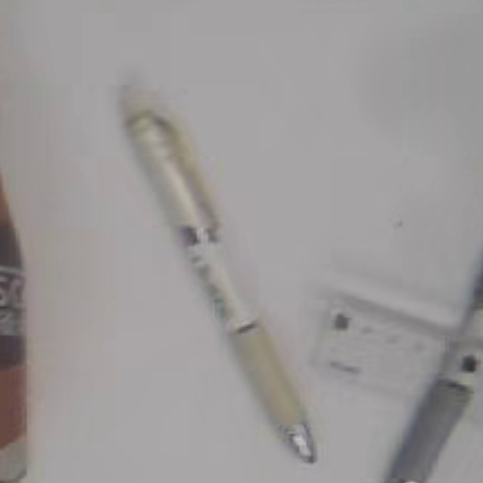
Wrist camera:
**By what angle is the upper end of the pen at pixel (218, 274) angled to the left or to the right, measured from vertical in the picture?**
left by 25°

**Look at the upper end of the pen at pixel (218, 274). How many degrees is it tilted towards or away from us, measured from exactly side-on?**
towards by 3°

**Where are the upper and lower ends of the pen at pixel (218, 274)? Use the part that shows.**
(129, 85) and (308, 463)

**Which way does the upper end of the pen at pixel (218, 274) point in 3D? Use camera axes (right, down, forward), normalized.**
[-0.43, -0.90, -0.03]

